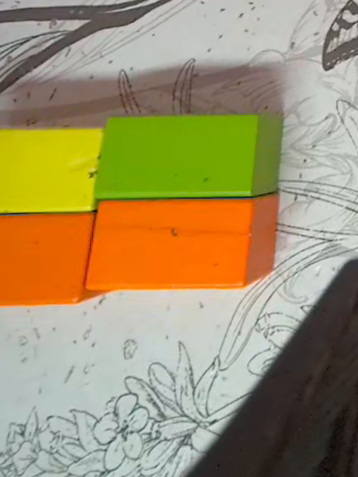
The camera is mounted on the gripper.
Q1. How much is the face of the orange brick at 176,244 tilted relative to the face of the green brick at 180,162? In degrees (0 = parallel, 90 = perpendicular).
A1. 0°

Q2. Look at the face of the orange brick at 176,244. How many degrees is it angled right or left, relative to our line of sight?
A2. Left by 26°

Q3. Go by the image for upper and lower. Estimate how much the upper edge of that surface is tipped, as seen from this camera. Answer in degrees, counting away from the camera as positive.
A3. -5

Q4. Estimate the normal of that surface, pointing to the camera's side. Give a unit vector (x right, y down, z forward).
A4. [-0.44, 0.07, -0.90]

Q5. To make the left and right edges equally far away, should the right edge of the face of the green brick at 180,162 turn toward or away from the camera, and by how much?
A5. Turn it away from the camera by 26°

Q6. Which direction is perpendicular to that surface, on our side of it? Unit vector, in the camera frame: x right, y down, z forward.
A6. [-0.43, 0.07, -0.90]

